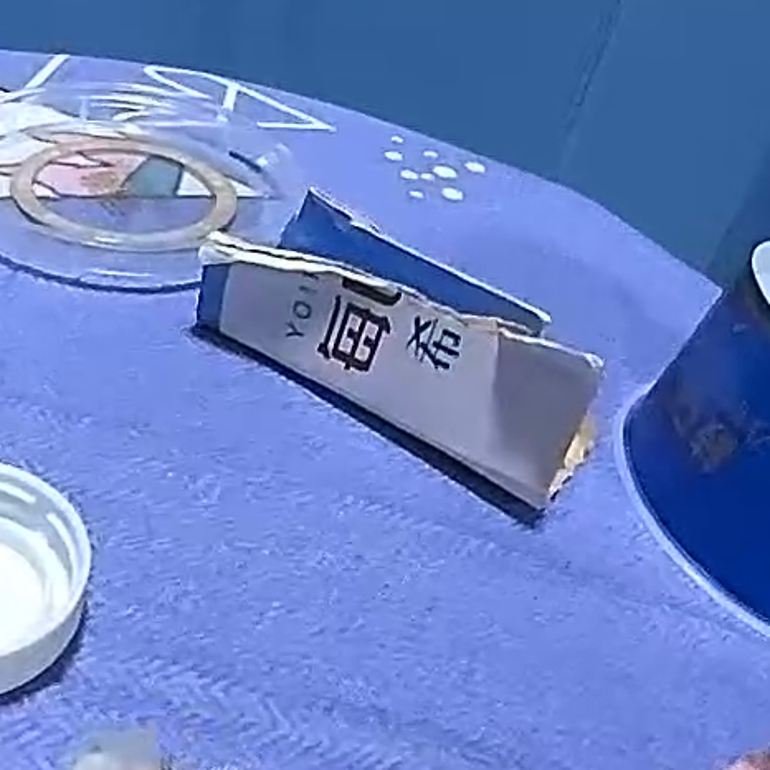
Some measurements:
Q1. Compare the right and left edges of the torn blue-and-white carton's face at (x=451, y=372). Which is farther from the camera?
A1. Left.

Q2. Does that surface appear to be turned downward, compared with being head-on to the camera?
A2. Yes.

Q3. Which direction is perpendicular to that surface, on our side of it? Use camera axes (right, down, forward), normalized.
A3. (-0.39, 0.25, -0.88)

